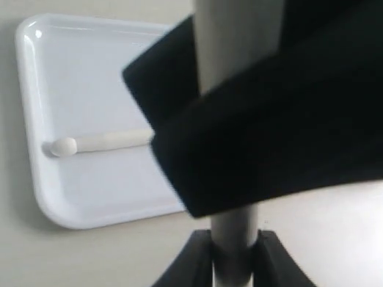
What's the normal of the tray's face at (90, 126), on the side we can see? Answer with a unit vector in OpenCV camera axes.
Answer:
x=0.35, y=-0.44, z=-0.83
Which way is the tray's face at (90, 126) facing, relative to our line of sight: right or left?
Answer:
Right.
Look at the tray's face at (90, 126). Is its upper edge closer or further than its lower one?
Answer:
Further.
